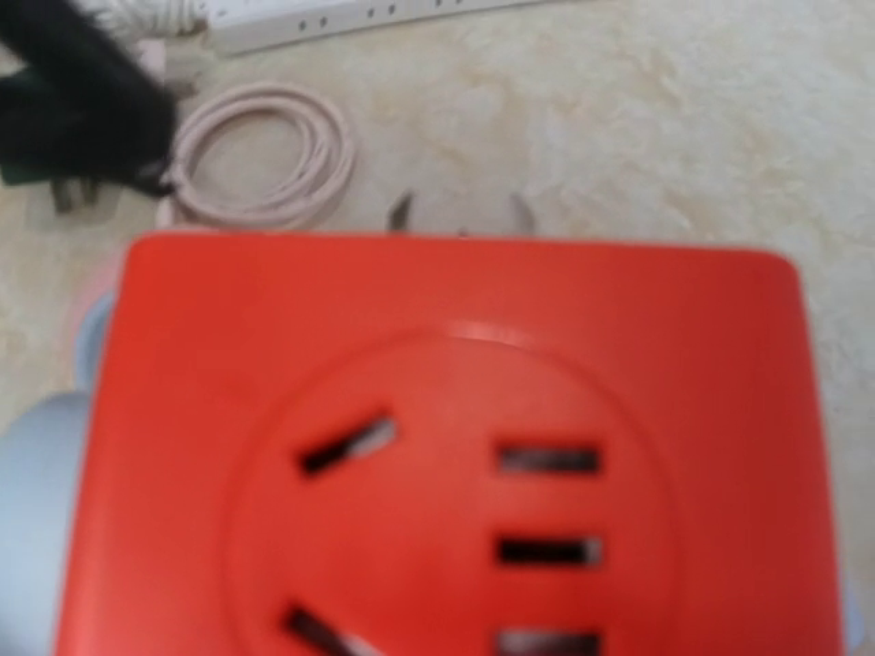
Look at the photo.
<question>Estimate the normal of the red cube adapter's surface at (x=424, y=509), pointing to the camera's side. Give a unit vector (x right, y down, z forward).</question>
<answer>x=-0.01, y=-0.40, z=-0.92</answer>
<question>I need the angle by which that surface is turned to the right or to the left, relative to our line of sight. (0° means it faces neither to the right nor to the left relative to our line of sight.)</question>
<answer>to the left by 2 degrees</answer>
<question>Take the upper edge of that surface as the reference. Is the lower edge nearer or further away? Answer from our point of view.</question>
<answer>nearer</answer>
